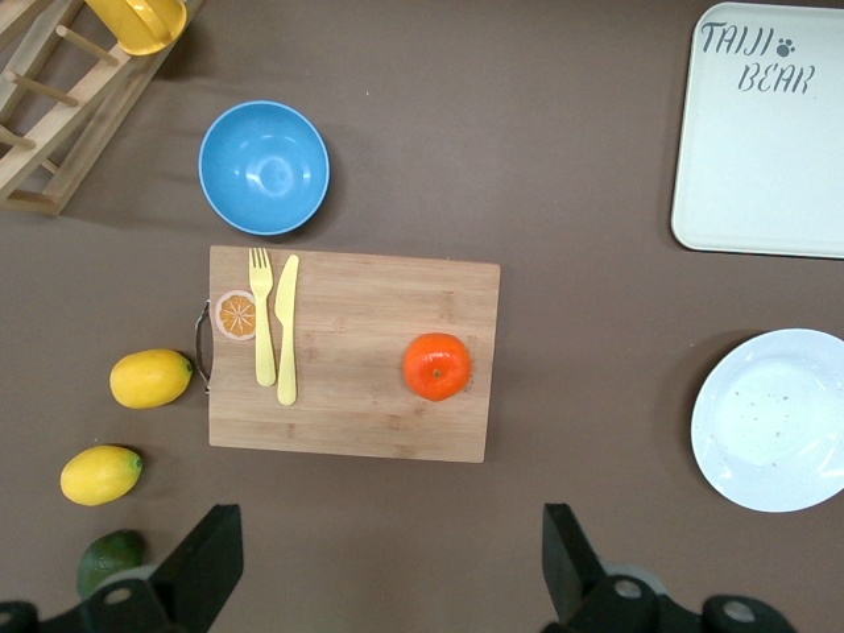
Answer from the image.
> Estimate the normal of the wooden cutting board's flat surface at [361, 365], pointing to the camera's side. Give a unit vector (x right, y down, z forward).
(0.01, 0.13, -0.99)
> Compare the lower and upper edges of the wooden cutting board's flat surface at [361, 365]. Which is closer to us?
upper
